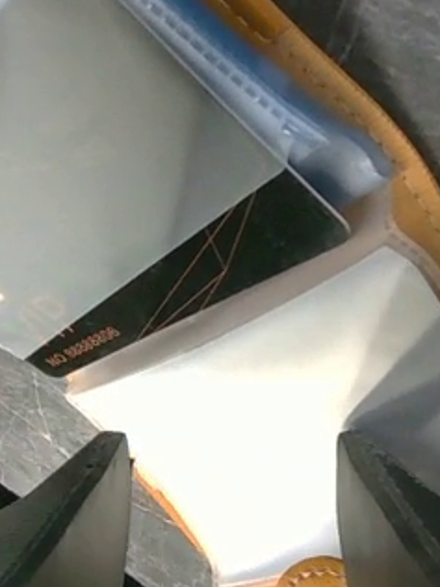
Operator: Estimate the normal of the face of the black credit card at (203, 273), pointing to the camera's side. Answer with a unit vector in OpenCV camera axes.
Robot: x=-0.42, y=0.58, z=-0.69
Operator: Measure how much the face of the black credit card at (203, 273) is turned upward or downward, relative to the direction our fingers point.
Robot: up by 7 degrees
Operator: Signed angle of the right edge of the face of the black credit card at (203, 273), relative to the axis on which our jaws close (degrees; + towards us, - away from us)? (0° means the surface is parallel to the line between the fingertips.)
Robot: 24
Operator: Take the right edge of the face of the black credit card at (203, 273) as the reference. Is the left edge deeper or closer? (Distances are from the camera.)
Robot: deeper
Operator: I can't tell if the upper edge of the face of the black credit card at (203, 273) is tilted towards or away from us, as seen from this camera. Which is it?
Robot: towards
